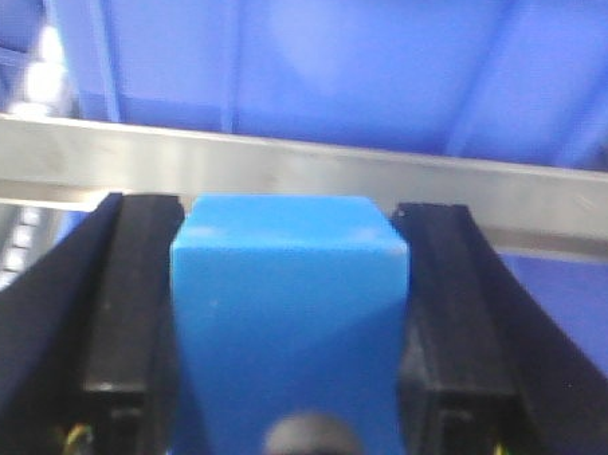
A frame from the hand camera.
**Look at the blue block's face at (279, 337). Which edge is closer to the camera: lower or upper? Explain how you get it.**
Normal (right, down, forward): (0.08, 0.41, -0.91)
Result: upper

